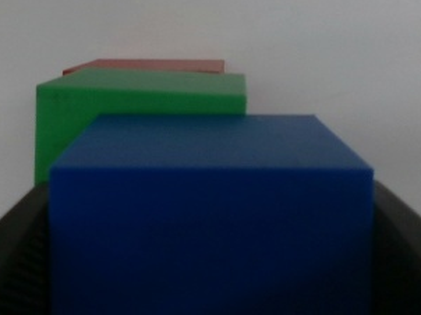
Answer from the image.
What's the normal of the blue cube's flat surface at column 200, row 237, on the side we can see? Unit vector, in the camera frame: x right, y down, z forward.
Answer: (0.09, 0.24, -0.97)
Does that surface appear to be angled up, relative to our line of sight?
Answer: No
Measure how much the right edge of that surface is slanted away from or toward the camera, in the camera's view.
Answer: 5 deg away
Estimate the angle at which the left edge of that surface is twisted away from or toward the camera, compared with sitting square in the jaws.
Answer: 3 deg toward
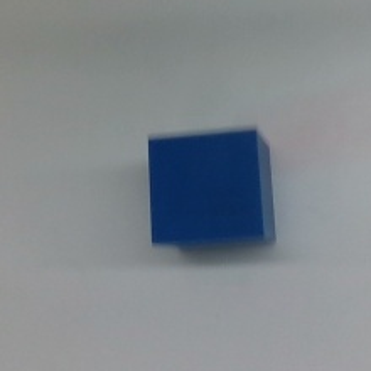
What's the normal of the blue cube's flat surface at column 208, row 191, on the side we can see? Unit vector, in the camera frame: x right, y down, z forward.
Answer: (-0.25, -0.07, -0.97)
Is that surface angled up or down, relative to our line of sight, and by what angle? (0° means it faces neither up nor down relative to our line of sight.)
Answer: 4 deg up
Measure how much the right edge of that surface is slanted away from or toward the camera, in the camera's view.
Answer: 13 deg toward
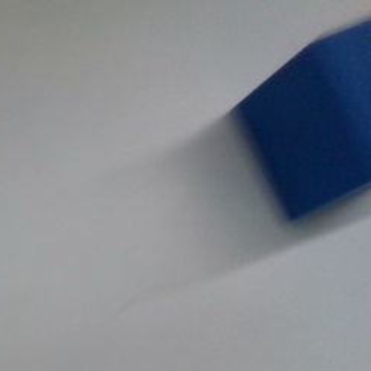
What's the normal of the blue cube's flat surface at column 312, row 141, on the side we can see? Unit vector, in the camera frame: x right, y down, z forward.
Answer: (-0.68, 0.20, -0.70)
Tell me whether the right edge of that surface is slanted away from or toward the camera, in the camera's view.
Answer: Toward
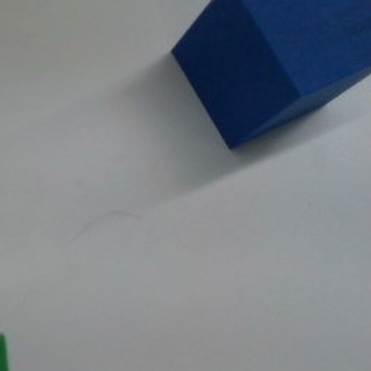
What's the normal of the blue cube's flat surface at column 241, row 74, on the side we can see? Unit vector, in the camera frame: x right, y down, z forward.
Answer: (-0.71, 0.37, -0.60)
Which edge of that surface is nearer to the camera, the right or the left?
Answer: Right
